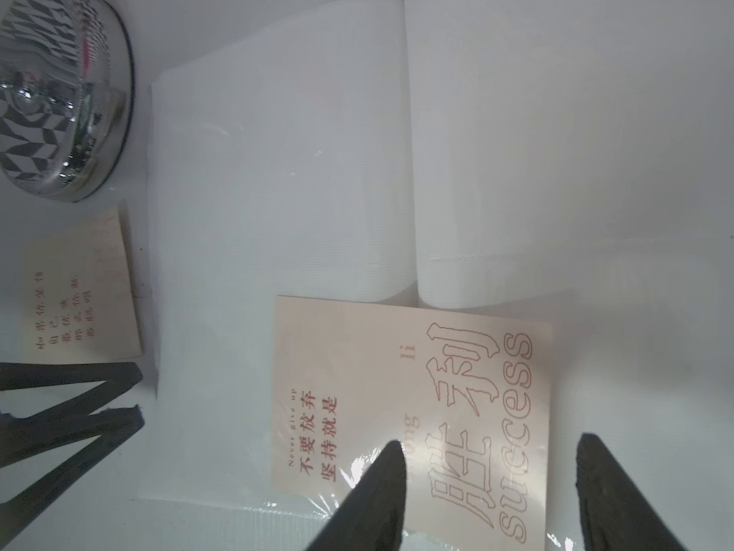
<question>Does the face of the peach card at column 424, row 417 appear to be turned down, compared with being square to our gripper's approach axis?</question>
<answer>no</answer>
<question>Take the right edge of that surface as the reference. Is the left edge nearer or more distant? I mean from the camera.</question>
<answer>more distant</answer>
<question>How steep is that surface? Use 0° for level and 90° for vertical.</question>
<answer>1°</answer>
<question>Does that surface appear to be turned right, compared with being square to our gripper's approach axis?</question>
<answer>no</answer>
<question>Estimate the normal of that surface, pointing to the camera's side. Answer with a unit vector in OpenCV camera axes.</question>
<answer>x=-0.55, y=0.03, z=-0.83</answer>
